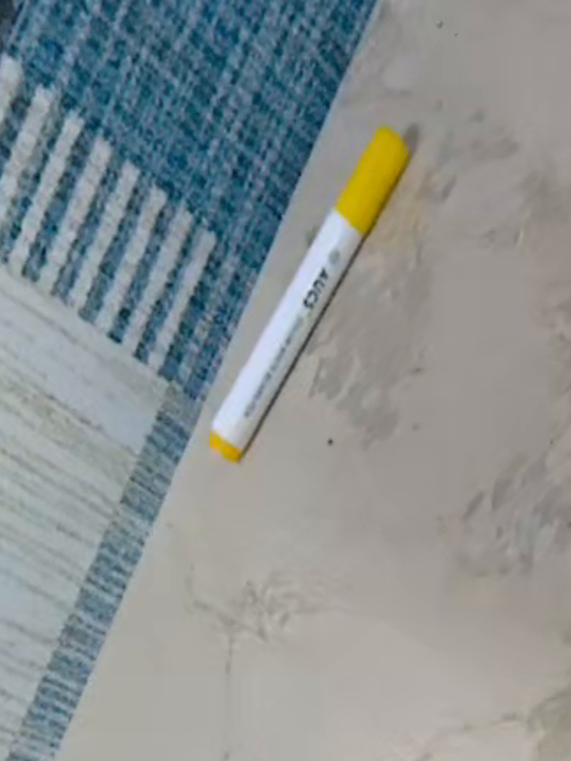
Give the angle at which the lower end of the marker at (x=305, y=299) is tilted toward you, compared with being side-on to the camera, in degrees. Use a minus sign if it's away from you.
-1
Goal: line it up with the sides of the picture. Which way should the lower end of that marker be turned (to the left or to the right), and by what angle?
Turn it right by 29°.
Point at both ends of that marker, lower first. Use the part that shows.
(x=218, y=453) and (x=397, y=134)
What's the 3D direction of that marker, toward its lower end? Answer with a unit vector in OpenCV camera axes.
x=-0.57, y=0.82, z=0.07
